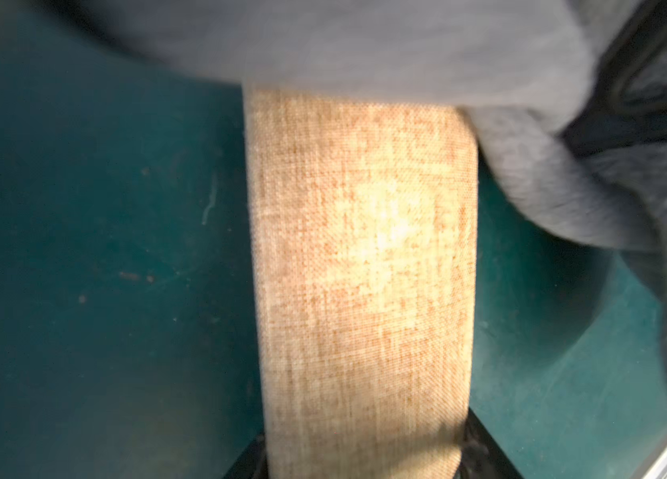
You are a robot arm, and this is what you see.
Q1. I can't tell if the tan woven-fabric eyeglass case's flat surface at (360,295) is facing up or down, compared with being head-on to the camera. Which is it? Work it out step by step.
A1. Normal (right, down, forward): x=0.08, y=0.18, z=-0.98
Result: Down

